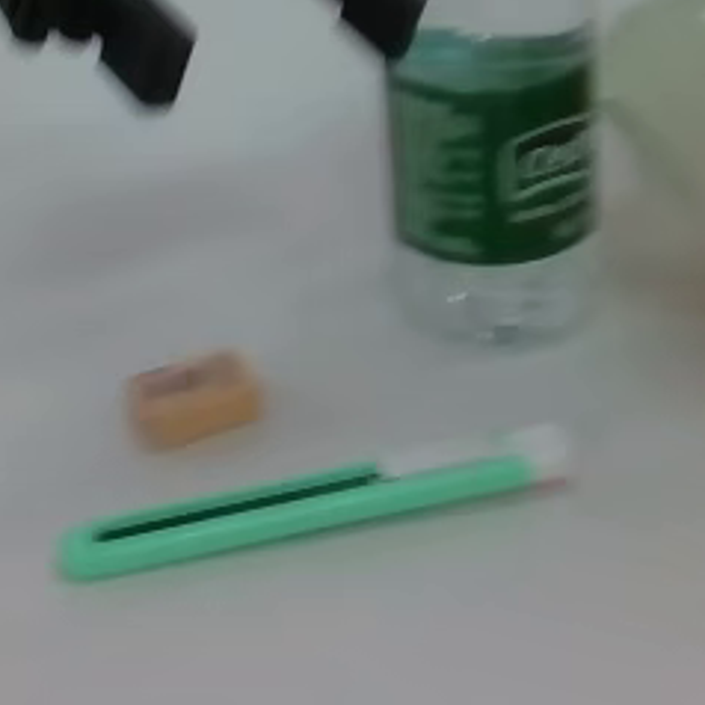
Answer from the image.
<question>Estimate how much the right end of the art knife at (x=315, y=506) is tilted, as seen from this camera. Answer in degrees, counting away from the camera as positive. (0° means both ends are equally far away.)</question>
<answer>5</answer>
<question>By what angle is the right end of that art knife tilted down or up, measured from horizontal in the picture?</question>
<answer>11° up</answer>
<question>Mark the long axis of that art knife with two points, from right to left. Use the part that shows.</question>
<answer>(x=570, y=455) and (x=57, y=559)</answer>
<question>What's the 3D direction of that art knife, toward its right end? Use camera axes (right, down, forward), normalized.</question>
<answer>x=0.97, y=-0.18, z=0.13</answer>
